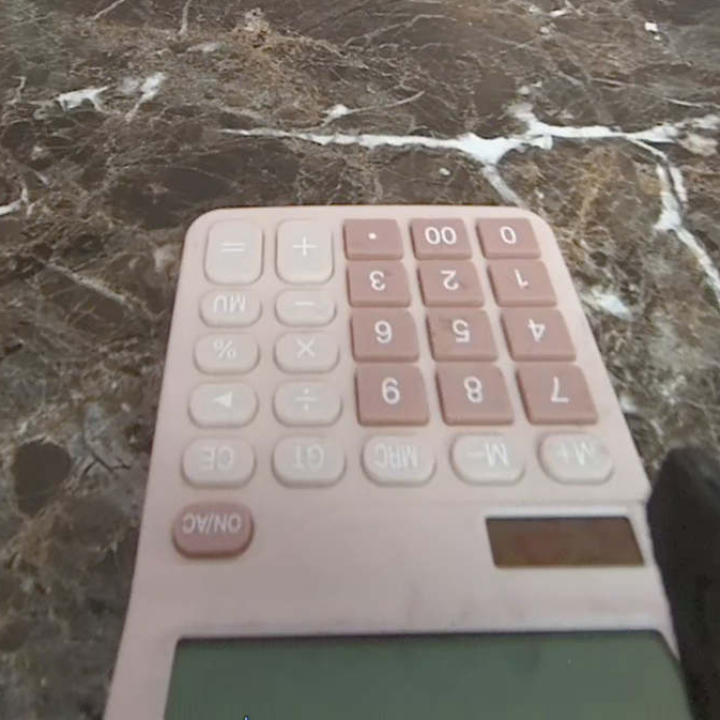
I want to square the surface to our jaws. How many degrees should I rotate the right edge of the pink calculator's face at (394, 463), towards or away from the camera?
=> Turn it towards the camera by 1 degree
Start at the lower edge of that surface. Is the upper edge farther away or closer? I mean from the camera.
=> Farther away
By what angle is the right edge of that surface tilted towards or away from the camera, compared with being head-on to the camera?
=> Away from the camera by 7 degrees
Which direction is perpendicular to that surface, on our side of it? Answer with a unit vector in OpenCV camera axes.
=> [0.07, -0.58, -0.81]
